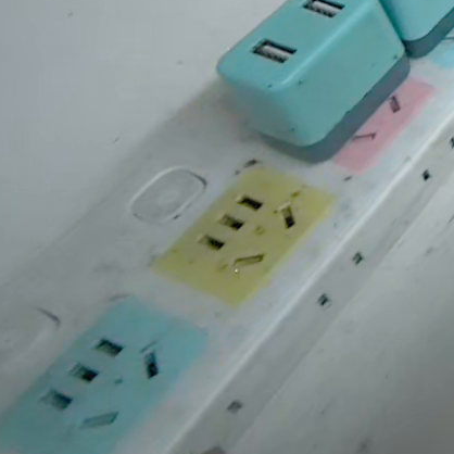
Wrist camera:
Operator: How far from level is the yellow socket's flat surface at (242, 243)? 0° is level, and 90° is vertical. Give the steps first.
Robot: Normal (right, down, forward): (-0.39, -0.45, -0.80)
Up: (-0.39, -0.44, -0.81)
Result: 0 degrees
